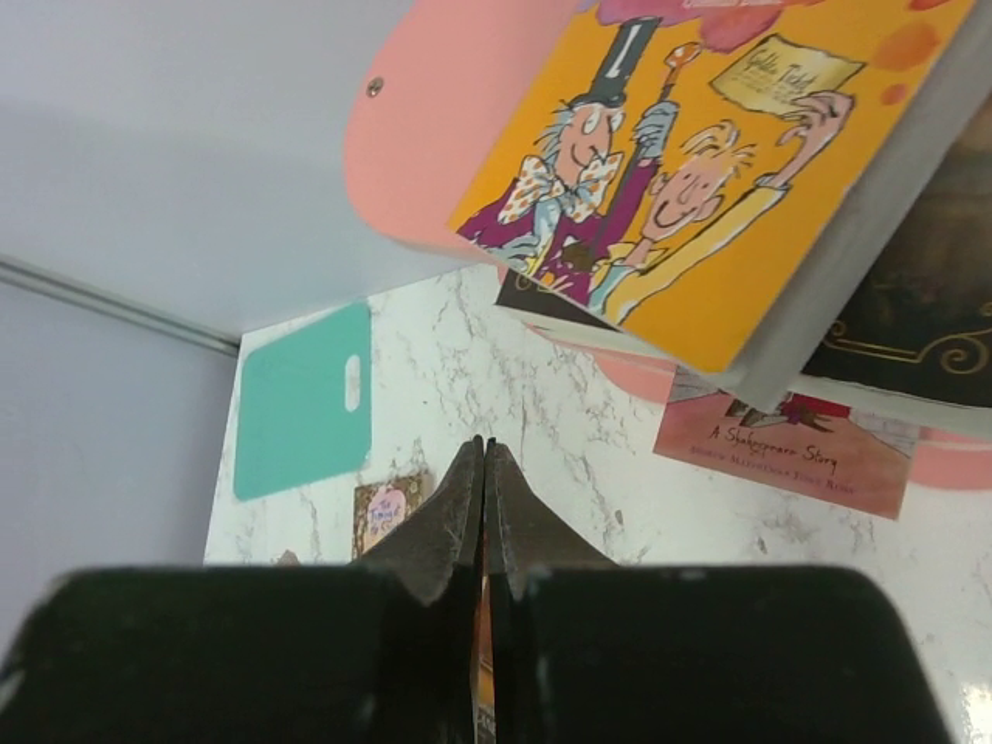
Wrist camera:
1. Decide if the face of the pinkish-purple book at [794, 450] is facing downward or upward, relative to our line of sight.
up
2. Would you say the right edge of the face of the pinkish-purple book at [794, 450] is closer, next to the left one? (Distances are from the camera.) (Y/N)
Y
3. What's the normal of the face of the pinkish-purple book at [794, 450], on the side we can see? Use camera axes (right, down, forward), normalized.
[-0.59, -0.25, -0.76]
